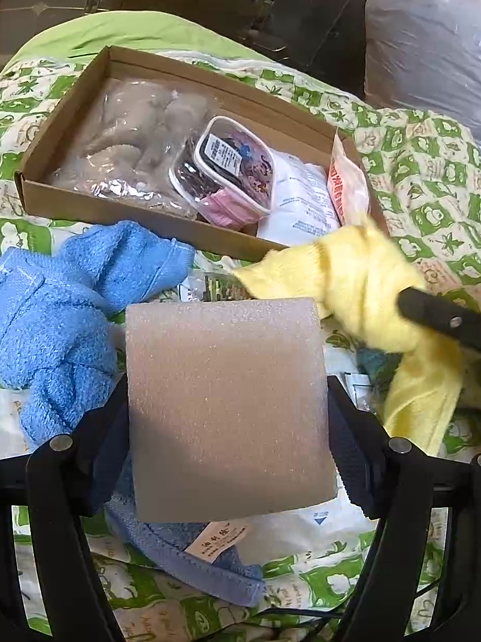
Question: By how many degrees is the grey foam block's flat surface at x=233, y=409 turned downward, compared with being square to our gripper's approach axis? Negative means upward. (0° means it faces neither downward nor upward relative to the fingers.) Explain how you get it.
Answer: Normal (right, down, forward): (0.15, -0.21, -0.97)
Fingers: (-0.04, -0.32, 0.95)
Result: -30

